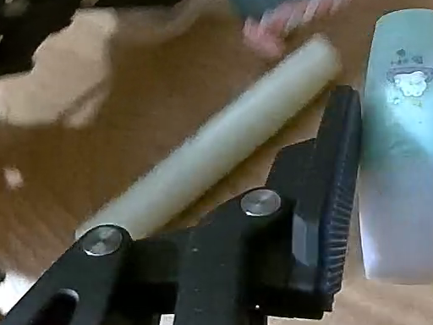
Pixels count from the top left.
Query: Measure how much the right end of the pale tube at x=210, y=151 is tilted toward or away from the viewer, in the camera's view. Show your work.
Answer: Ends: right x=335, y=49; left x=87, y=251
Axis, left to right (right, down, forward): [0.77, -0.64, 0.00]
Result: 0 degrees
